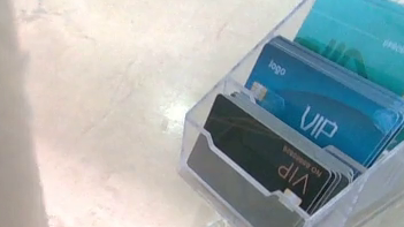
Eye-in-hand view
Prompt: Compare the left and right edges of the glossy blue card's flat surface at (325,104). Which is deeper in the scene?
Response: left

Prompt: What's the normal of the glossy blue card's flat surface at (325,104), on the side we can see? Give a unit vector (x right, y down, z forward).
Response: x=-0.69, y=0.02, z=-0.73

